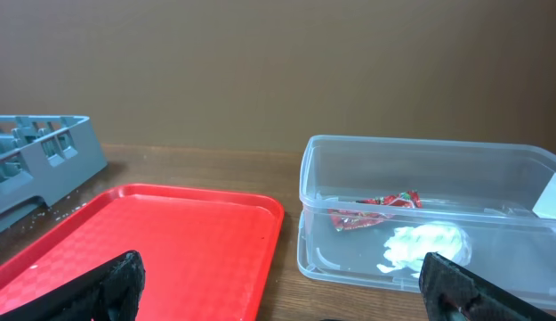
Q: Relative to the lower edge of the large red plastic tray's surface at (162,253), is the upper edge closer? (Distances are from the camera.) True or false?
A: False
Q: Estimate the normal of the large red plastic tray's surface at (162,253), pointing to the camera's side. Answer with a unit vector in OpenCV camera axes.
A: [-0.02, -0.89, -0.45]
